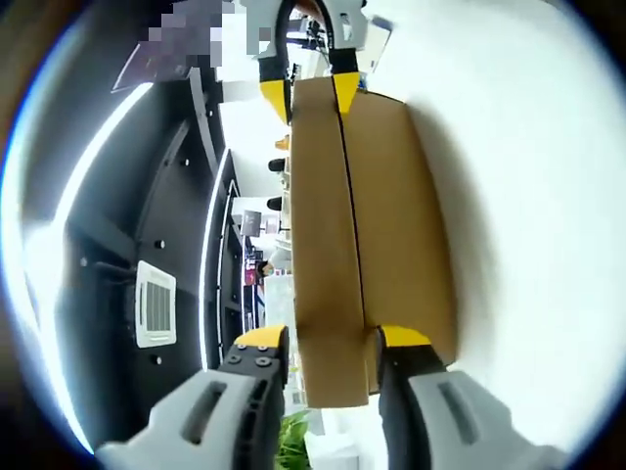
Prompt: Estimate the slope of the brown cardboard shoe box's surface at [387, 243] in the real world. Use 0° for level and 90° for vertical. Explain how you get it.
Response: Normal (right, down, forward): (0.20, -0.27, -0.94)
Up: (-0.99, 0.00, -0.15)
Result: 87°.

